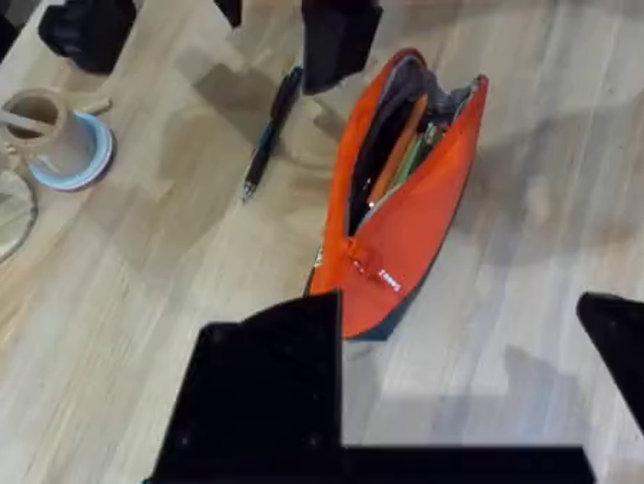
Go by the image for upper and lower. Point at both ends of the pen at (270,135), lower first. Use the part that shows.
(243,201) and (298,66)
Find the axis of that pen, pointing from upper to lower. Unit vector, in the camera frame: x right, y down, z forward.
x=-0.32, y=0.90, z=-0.30
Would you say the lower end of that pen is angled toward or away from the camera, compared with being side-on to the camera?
toward
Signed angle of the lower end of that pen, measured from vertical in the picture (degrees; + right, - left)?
-22
